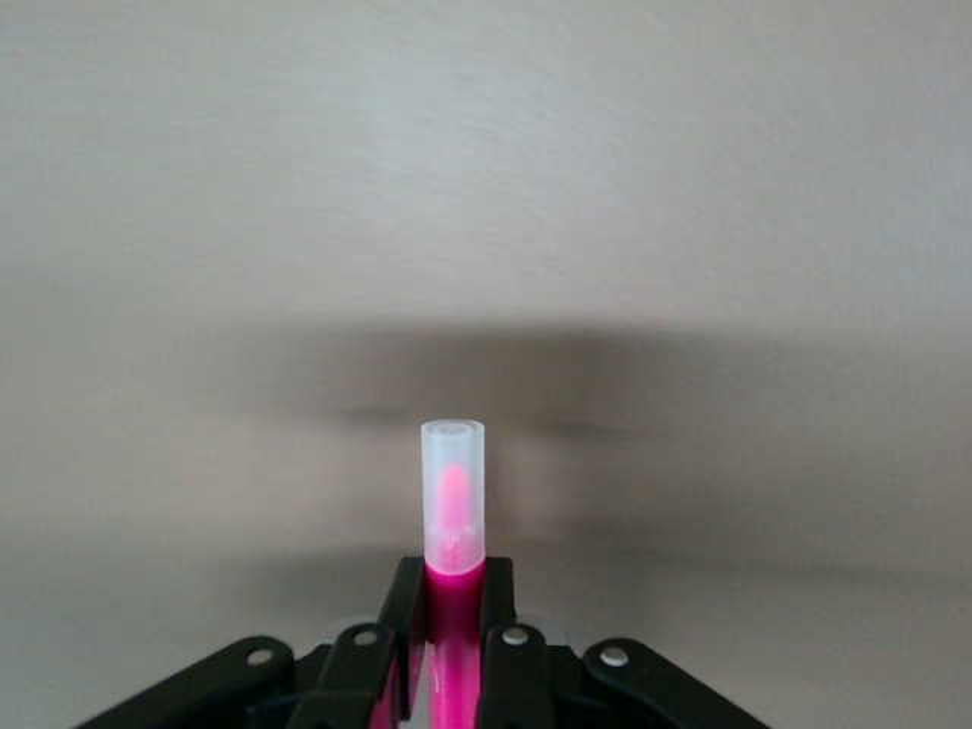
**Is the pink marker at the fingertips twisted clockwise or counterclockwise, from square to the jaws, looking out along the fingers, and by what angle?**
clockwise by 2 deg

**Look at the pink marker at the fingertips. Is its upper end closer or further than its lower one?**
closer

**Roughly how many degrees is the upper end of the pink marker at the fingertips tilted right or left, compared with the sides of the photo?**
0 deg

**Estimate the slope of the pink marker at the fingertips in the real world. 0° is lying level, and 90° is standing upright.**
9 deg

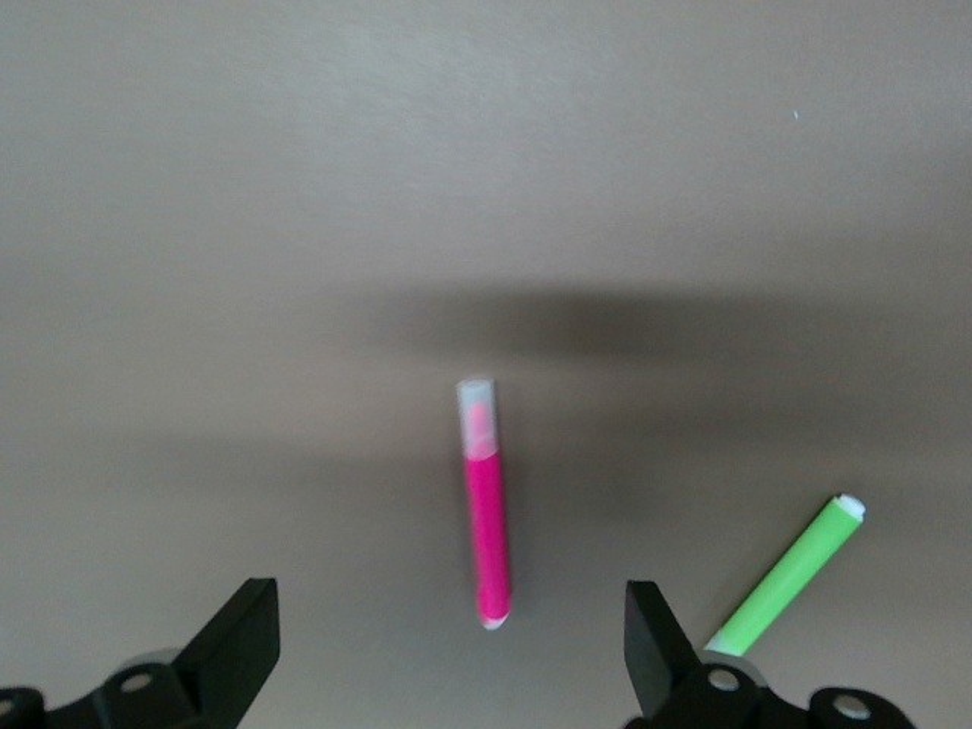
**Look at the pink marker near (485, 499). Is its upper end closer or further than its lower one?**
closer

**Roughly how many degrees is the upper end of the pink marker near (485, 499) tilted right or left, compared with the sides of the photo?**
left by 6 deg

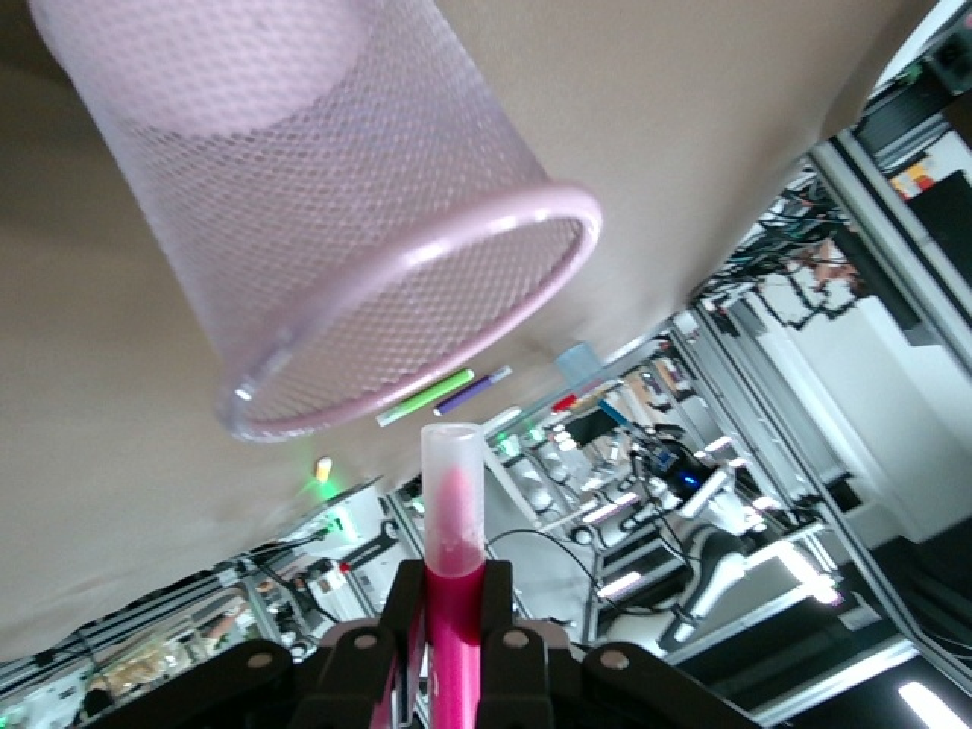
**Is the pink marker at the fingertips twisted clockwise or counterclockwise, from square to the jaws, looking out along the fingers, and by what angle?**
clockwise by 2 deg

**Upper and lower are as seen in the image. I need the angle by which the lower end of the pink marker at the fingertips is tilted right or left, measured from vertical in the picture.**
0 deg

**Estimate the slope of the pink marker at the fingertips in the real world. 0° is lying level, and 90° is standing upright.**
58 deg

